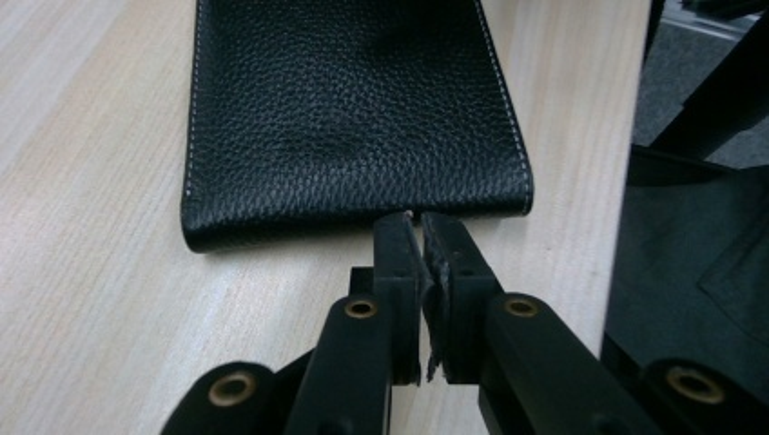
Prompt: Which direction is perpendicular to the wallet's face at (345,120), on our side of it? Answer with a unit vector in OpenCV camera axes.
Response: (0.02, -0.38, -0.93)

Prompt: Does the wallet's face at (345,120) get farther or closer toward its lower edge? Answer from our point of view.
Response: closer

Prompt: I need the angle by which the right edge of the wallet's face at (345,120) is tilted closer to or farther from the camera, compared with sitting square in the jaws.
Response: 1° farther

